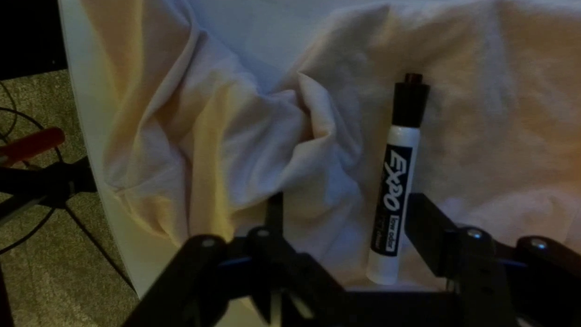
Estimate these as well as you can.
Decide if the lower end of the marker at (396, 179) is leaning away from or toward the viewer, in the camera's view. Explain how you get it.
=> Ends: lower (379, 284); upper (413, 73)
Axis, upper to lower (right, down, forward): x=-0.08, y=0.97, z=0.23
Result: Away from the viewer.
